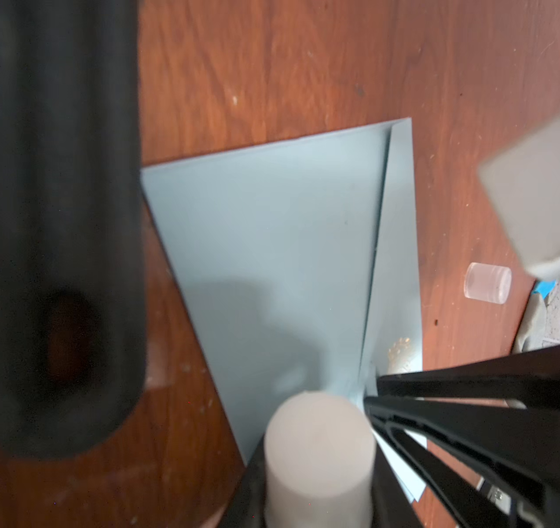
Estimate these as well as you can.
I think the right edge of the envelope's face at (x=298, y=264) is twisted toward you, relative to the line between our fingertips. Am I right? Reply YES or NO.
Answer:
NO
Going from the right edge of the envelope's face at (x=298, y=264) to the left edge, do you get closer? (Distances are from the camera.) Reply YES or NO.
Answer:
YES
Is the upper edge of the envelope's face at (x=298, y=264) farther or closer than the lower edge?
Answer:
Closer
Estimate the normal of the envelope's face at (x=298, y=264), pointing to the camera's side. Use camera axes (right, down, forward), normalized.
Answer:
[0.61, 0.13, -0.78]
